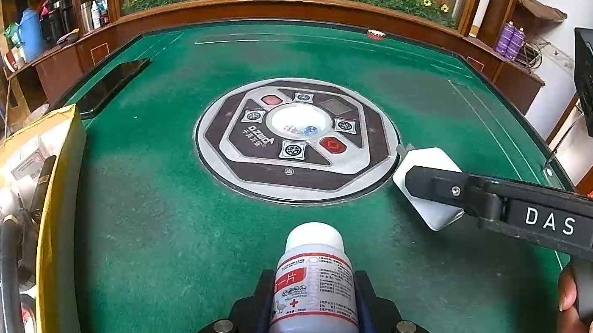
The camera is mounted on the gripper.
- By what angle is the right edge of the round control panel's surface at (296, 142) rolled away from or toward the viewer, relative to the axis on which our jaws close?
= away from the viewer by 5 deg
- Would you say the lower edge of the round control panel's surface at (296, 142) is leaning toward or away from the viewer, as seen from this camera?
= toward the viewer
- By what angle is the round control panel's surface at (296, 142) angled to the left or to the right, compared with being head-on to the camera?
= to the right by 5 deg
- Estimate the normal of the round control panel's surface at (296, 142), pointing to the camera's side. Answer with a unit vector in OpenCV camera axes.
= [0.06, -0.71, -0.70]
